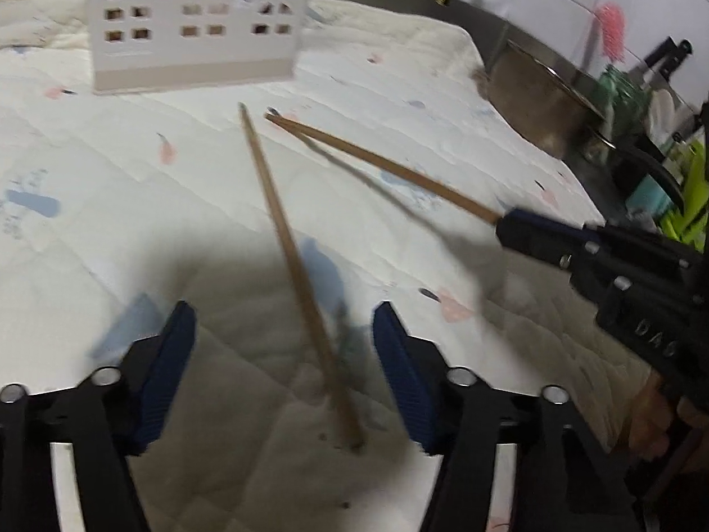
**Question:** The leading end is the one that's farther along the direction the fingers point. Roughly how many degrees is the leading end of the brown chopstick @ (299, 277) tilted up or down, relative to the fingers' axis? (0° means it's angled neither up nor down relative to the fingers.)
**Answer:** Up by 36°

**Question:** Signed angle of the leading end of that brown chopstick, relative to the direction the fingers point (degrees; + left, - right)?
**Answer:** 18

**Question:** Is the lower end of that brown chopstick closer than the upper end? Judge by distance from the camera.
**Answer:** Yes

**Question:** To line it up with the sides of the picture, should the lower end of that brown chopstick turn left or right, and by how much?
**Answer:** Turn it left by 19°

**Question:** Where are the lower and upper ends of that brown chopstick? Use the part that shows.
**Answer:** (357, 449) and (240, 103)

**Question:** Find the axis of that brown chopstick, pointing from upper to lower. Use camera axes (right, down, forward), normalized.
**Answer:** [0.37, 0.83, -0.43]

